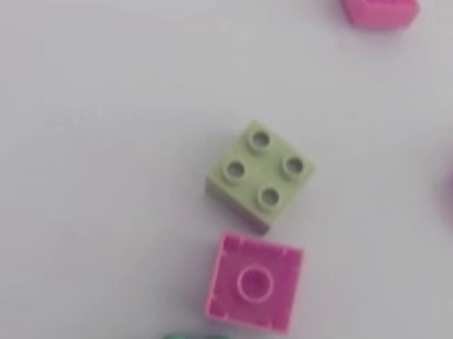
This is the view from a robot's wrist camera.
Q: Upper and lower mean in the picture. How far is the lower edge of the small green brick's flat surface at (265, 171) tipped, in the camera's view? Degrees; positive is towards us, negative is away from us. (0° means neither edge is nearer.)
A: 17
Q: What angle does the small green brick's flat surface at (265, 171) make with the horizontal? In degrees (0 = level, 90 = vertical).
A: 0°
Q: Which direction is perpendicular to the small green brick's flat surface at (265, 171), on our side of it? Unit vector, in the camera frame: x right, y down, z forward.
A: [0.08, -0.30, -0.95]
